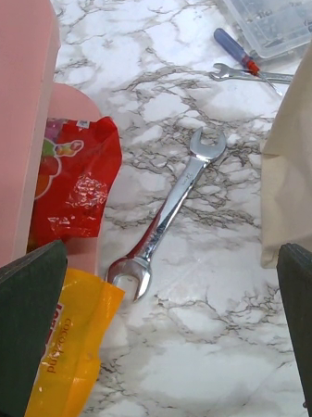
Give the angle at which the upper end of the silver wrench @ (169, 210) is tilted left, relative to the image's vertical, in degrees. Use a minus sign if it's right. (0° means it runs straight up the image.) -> -30
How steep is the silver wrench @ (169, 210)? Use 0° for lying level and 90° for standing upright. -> 1°
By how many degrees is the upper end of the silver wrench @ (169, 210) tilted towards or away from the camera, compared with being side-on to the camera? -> Away from the camera by 16°
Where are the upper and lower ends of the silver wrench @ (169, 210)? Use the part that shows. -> (216, 129) and (121, 291)
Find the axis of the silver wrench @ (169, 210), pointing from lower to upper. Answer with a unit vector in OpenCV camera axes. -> (0.50, -0.83, 0.24)
